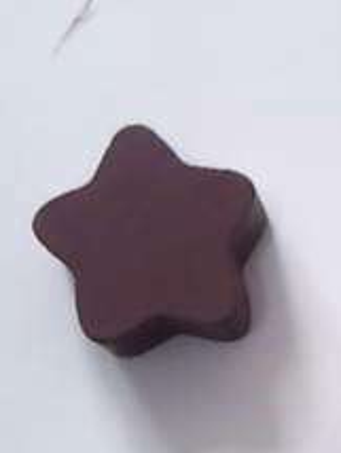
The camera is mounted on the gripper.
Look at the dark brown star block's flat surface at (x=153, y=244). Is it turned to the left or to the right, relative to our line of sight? Left
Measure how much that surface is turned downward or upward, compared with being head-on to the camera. Up by 16°
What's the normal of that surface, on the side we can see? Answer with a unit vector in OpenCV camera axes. x=-0.23, y=-0.29, z=-0.93
